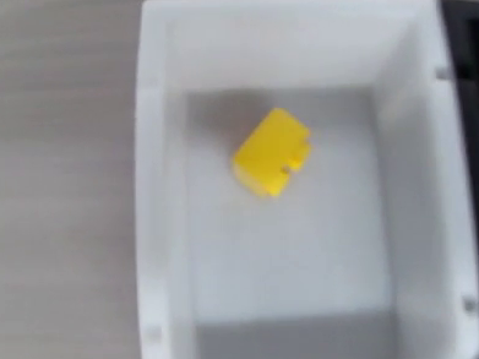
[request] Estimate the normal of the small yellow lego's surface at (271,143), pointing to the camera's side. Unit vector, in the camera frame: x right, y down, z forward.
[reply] x=-0.03, y=-0.17, z=-0.99
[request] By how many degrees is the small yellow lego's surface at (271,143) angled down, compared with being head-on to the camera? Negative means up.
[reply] -14
